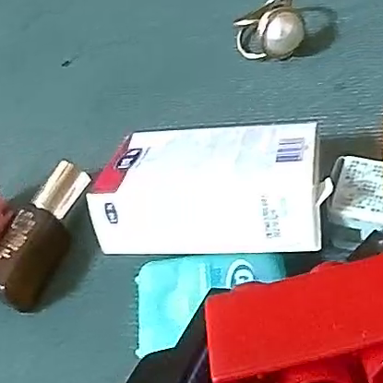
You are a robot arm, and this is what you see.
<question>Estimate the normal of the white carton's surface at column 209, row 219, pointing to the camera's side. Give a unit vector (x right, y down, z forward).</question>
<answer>[-0.23, 0.47, -0.85]</answer>
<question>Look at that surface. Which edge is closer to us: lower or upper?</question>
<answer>the upper edge</answer>
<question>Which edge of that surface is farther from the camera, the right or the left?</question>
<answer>the left edge</answer>
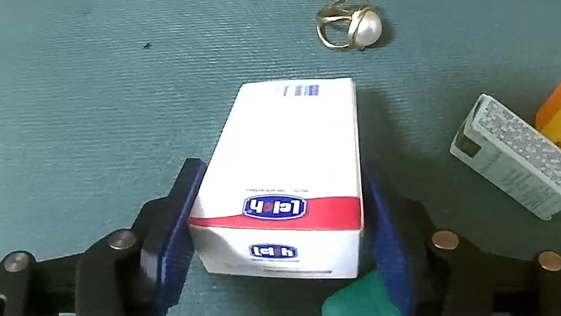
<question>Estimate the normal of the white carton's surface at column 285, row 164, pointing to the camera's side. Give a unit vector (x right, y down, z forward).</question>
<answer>[-0.10, -0.74, -0.66]</answer>
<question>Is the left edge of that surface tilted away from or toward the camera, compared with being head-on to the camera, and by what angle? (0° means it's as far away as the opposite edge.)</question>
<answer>away from the camera by 8°</answer>
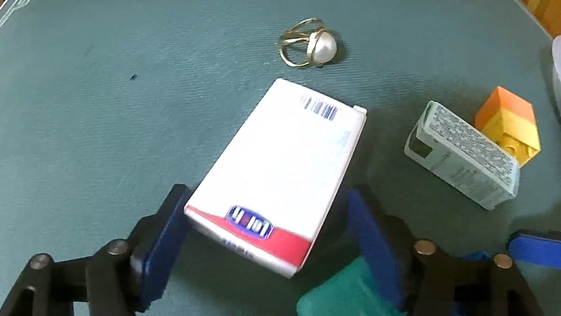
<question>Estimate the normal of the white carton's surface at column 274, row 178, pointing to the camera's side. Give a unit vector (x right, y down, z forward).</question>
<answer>[0.07, -0.48, -0.88]</answer>
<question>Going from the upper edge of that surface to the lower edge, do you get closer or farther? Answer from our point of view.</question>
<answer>closer</answer>
